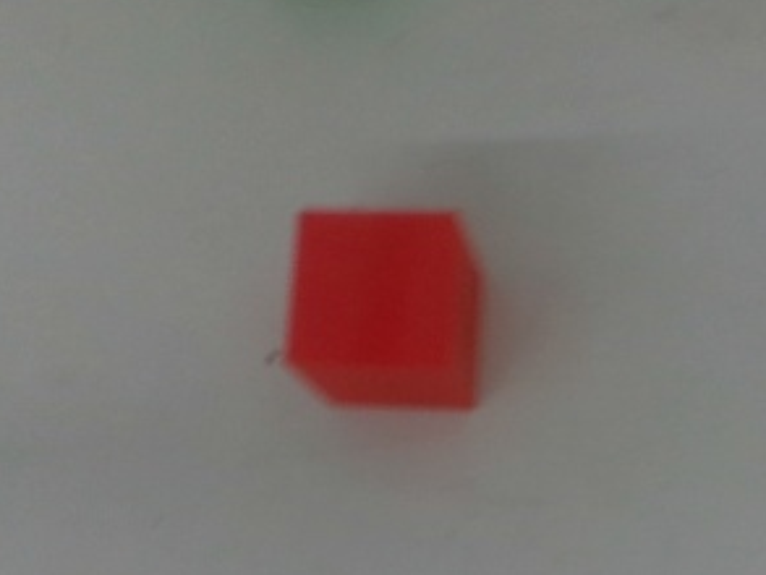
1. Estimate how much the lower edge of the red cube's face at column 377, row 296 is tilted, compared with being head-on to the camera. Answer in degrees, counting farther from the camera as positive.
-13
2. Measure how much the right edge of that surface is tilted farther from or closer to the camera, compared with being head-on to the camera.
7 deg closer
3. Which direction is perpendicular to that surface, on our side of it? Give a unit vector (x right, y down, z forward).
[-0.12, -0.23, -0.97]
